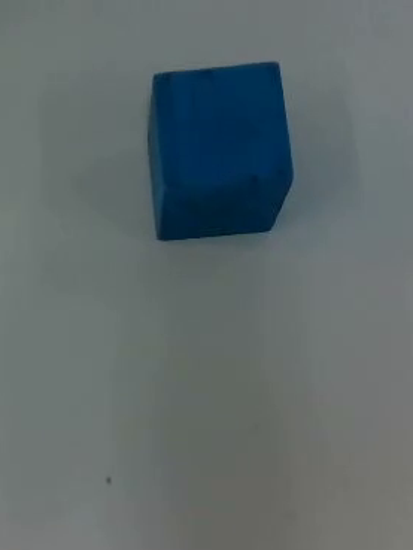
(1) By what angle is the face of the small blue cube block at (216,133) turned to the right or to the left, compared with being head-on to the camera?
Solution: Right by 4°.
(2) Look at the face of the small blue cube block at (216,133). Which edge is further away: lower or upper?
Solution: Upper.
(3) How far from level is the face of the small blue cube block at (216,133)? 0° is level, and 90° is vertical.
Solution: 2°.
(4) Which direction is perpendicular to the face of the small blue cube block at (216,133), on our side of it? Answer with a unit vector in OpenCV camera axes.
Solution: x=0.06, y=-0.38, z=-0.92
